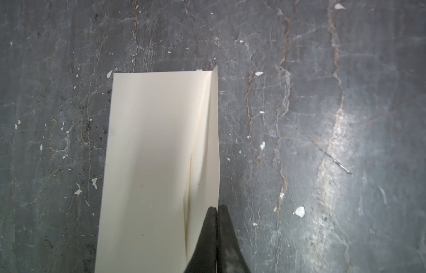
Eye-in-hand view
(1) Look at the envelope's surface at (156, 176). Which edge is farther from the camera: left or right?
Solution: Left
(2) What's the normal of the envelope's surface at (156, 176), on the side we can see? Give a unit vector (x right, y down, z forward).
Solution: x=-0.25, y=-0.03, z=-0.97
